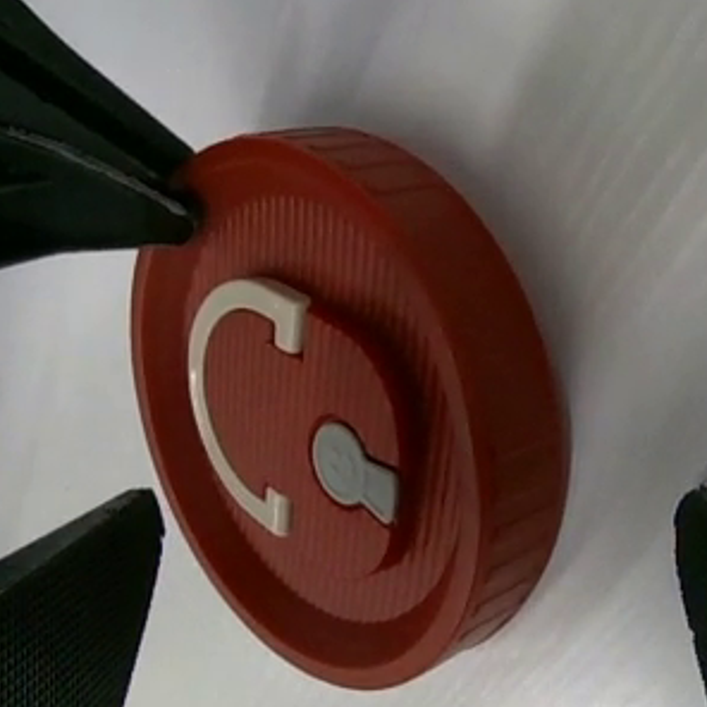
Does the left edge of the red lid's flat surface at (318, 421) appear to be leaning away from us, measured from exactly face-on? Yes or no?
Yes
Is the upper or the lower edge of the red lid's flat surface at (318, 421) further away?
Lower
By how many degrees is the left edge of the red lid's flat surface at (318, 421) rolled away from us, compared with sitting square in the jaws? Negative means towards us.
46
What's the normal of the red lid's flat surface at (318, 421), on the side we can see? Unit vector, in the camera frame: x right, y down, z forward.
x=-0.77, y=0.17, z=-0.61
